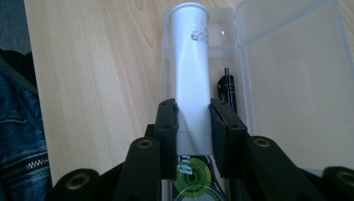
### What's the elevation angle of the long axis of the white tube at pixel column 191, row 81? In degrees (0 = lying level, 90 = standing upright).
11 degrees

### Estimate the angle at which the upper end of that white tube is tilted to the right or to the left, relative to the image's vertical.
3 degrees left

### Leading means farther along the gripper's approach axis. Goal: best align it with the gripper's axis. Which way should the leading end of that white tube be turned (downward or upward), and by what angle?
turn it 70 degrees down

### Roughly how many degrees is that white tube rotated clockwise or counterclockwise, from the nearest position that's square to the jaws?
4 degrees CCW

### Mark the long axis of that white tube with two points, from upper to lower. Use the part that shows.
column 187, row 3 and column 196, row 155

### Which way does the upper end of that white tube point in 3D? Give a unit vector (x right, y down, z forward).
[-0.06, -1.00, 0.03]

